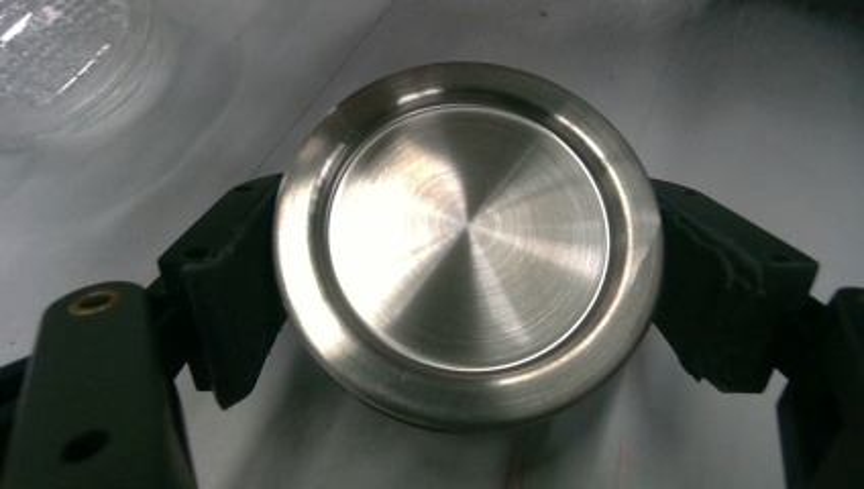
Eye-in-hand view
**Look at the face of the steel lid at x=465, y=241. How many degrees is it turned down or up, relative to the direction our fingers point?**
33 degrees up.

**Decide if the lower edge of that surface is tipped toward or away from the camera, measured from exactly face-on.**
Toward.

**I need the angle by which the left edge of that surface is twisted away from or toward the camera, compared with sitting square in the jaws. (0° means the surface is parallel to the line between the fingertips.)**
0 degrees.

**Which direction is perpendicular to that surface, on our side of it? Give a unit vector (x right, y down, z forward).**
(0.00, -0.27, -0.96)

